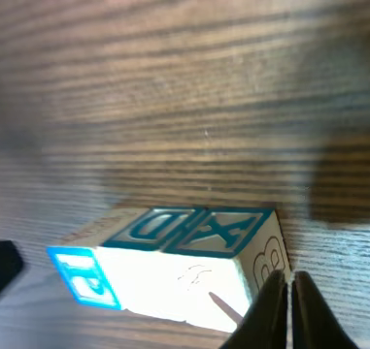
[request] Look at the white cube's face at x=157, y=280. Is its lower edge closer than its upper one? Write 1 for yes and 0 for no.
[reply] 0
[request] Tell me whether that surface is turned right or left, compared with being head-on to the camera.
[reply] left
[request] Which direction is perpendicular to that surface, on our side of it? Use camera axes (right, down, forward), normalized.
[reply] (-0.59, 0.38, -0.71)
